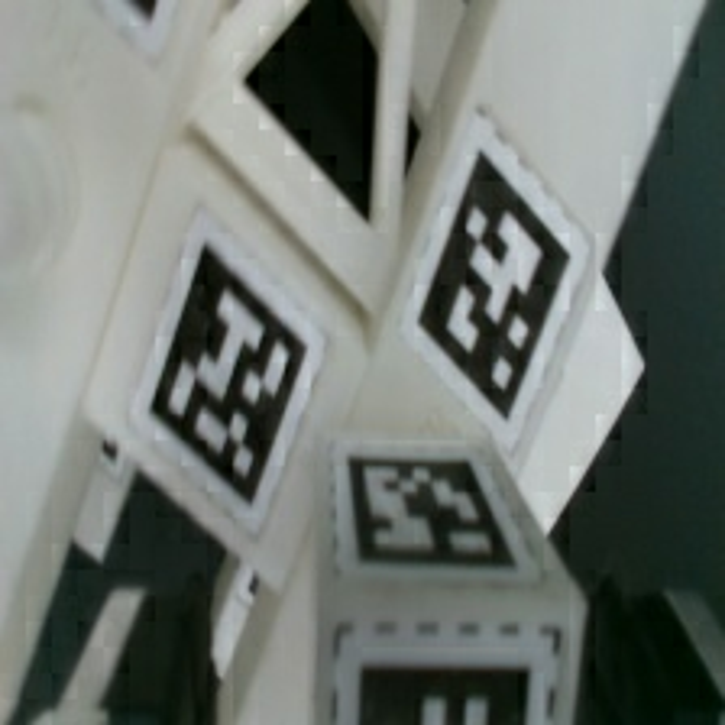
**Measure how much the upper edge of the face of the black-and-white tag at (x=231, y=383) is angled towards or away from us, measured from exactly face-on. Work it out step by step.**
Normal (right, down, forward): x=0.11, y=0.27, z=-0.96
Result: Towards us by 17°.

